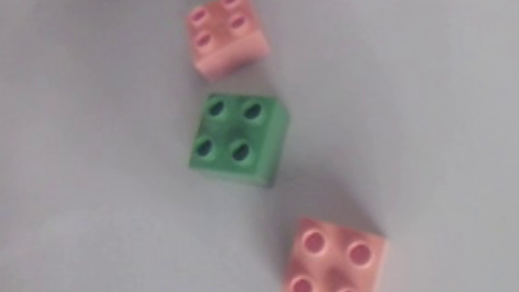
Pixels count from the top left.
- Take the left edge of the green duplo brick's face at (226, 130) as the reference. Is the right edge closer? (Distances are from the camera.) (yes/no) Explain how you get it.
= Normal (right, down, forward): (-0.30, -0.32, -0.90)
Result: yes
